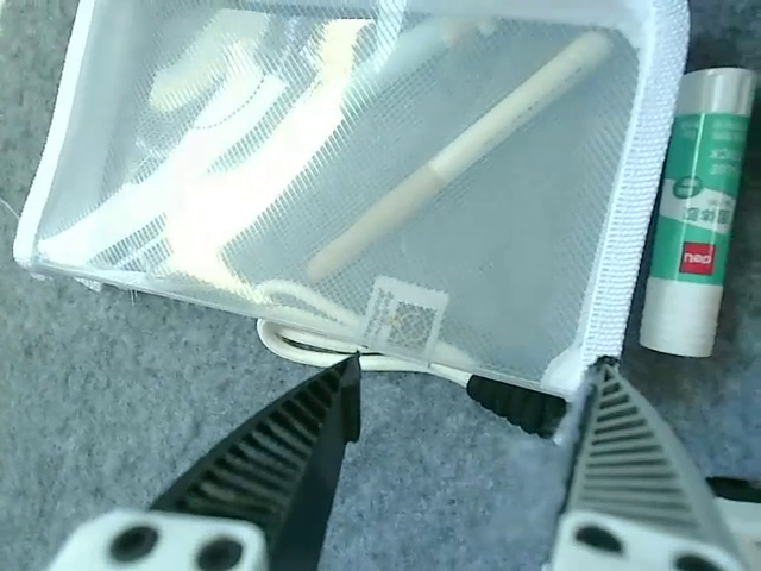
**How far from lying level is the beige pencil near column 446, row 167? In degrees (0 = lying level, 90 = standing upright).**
6 degrees

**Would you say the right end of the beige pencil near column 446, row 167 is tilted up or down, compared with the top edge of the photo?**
Up

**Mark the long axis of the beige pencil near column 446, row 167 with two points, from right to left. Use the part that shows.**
column 608, row 37 and column 308, row 277

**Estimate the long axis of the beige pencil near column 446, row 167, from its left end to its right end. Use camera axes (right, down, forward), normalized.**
[0.77, -0.59, -0.23]

